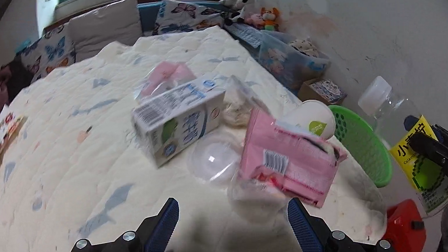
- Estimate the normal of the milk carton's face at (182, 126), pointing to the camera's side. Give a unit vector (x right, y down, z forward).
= [0.73, 0.57, -0.37]
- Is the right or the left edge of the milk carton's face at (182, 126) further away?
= right
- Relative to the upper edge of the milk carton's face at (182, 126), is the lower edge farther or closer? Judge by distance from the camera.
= farther
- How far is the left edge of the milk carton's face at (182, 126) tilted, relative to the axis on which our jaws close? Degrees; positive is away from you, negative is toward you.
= -48
